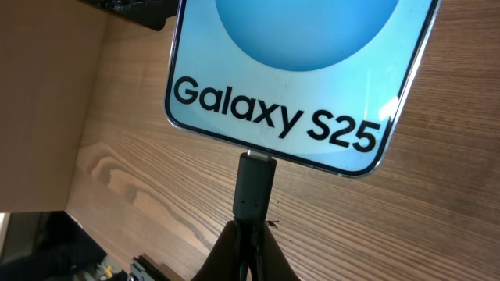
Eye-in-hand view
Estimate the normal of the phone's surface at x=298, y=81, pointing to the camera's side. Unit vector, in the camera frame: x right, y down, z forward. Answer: (-0.26, 0.08, -0.96)
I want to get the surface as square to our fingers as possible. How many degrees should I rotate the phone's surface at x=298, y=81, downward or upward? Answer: turn it 20 deg down
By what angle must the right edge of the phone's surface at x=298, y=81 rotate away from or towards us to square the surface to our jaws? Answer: turn it 15 deg away from us
